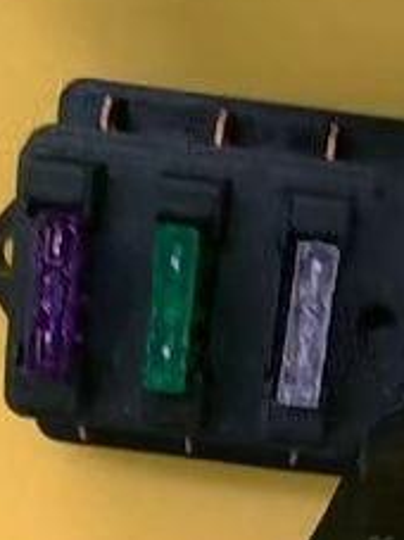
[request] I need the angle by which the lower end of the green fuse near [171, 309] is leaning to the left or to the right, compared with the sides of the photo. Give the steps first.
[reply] Ends: lower [165, 394]; upper [178, 225]
Result: 4° left
